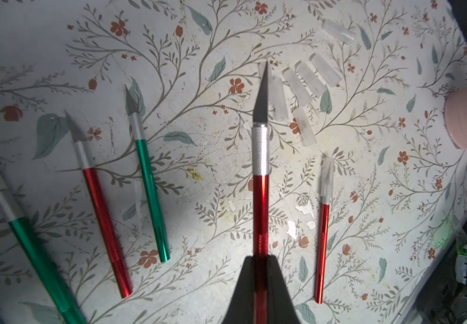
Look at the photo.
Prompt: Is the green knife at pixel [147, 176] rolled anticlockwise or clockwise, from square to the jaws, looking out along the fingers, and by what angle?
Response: 15° anticlockwise

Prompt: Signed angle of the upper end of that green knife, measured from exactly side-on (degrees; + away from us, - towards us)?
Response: 5

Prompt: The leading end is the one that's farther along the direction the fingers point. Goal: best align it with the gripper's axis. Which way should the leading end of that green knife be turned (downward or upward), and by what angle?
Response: turn it 63° downward

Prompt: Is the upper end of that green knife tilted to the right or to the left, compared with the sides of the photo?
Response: to the left

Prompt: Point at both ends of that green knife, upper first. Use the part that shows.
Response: [128, 87] and [166, 261]

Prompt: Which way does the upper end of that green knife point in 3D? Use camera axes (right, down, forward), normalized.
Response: [-0.23, -0.97, 0.04]

